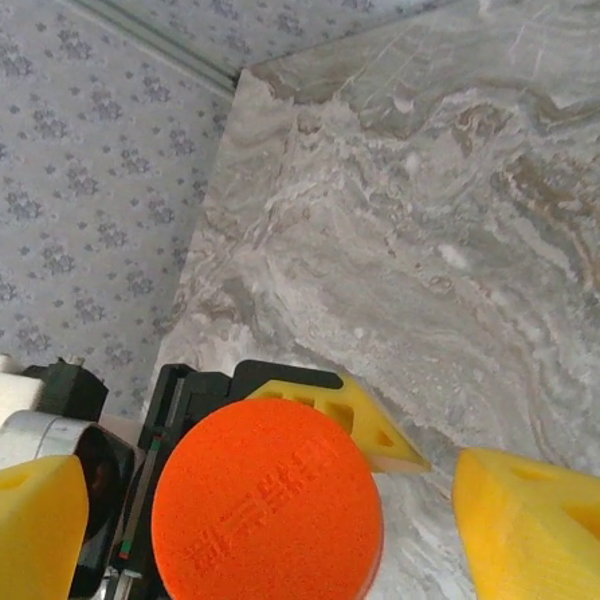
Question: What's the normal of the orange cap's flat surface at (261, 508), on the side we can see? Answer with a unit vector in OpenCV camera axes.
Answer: (-0.11, -0.53, -0.84)

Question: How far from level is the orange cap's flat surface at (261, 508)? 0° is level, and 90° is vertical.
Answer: 40 degrees

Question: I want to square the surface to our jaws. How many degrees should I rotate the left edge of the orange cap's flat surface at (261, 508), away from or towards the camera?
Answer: Turn it towards the camera by 9 degrees

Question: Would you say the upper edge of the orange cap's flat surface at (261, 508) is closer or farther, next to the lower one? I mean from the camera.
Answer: Farther

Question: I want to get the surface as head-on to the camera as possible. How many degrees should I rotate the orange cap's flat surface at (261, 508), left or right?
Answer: Turn it right by 10 degrees

